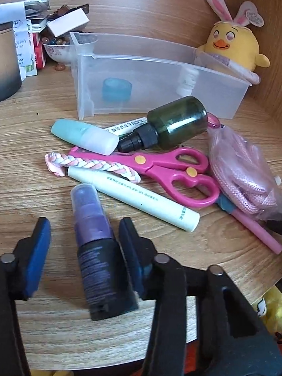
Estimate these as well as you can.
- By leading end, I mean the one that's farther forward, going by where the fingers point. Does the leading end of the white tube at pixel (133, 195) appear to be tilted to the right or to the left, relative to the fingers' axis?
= Left
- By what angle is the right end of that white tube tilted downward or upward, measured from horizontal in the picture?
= 25° down
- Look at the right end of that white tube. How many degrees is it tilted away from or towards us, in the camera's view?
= 2° towards
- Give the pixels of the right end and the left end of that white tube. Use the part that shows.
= (197, 224) and (69, 165)
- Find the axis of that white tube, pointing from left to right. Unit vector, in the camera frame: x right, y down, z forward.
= (0.91, 0.41, -0.01)
